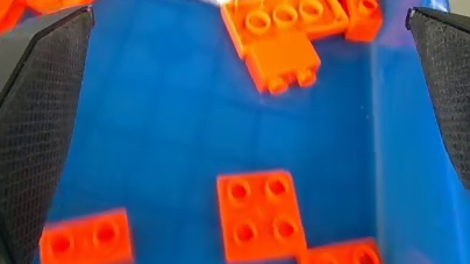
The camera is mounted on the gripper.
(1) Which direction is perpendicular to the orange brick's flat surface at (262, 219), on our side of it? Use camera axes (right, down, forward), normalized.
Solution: [0.03, -0.38, -0.92]
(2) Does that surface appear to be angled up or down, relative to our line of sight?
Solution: up
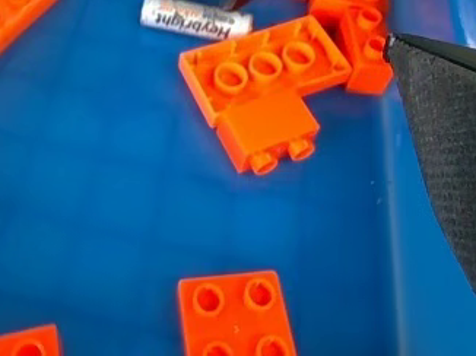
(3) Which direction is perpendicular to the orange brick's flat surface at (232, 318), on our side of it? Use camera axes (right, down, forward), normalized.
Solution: [0.05, -0.56, -0.83]
